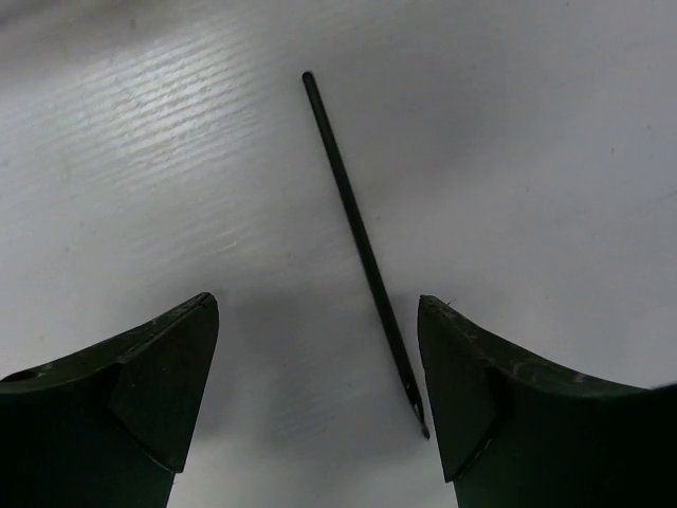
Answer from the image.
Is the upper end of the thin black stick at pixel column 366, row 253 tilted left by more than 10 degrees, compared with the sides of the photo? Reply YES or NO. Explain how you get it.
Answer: Ends: upper column 305, row 71; lower column 426, row 438
Result: YES
